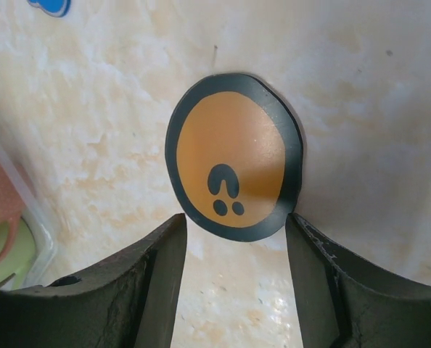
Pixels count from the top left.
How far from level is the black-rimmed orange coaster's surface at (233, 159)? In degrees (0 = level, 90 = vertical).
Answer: 2 degrees
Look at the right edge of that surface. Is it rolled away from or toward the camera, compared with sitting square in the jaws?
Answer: Toward
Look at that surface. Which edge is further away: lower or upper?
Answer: Lower
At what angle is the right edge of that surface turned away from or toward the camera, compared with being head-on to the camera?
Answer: Toward by 36 degrees
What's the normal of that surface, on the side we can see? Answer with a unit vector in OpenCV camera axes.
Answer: x=-0.61, y=0.29, z=-0.74
